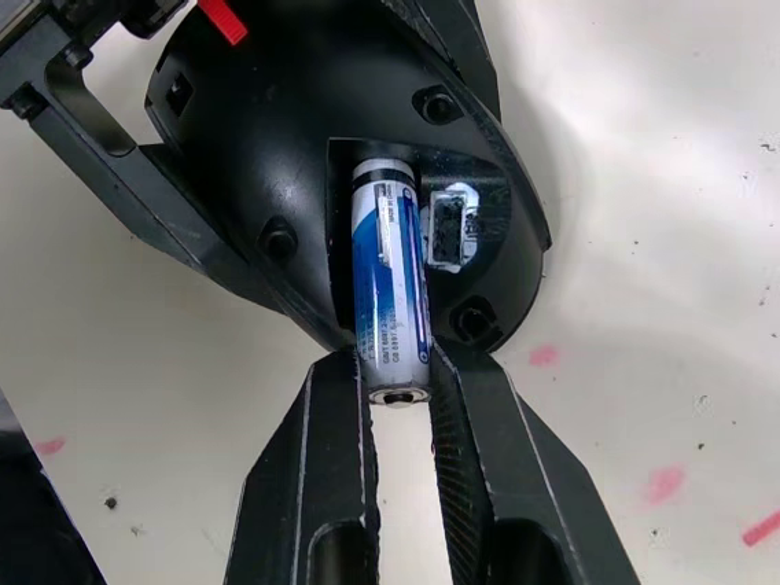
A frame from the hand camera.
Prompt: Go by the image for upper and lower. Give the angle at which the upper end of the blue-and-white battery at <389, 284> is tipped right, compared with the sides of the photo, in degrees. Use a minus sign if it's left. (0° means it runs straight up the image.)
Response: -2

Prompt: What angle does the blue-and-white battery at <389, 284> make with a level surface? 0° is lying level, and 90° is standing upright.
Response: 16 degrees.

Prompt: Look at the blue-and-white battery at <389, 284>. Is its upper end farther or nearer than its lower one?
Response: Farther.

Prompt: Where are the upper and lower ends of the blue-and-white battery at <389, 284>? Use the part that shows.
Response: <385, 158> and <394, 406>

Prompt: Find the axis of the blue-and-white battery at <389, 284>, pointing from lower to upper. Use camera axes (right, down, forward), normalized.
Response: x=-0.03, y=-0.90, z=0.43

